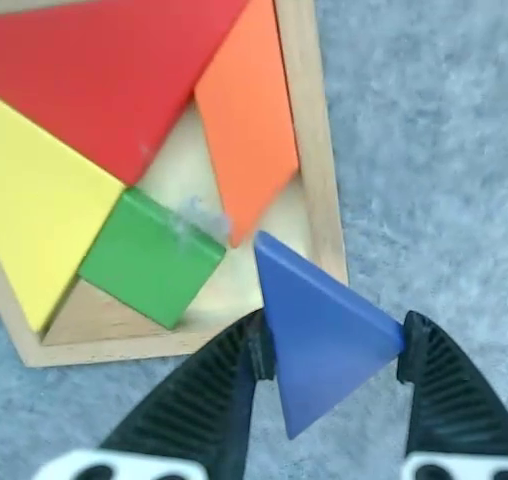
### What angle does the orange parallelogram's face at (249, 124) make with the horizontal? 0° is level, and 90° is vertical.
1°

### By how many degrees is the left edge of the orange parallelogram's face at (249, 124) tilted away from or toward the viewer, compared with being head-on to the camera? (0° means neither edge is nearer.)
9° away

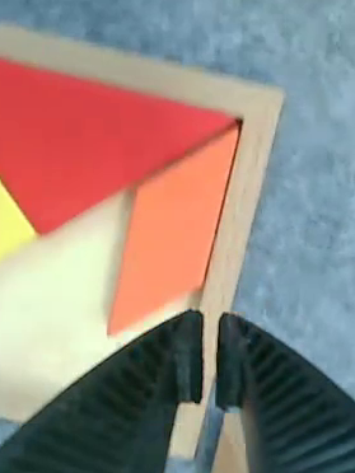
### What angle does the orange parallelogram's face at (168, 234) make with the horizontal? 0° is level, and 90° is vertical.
2°

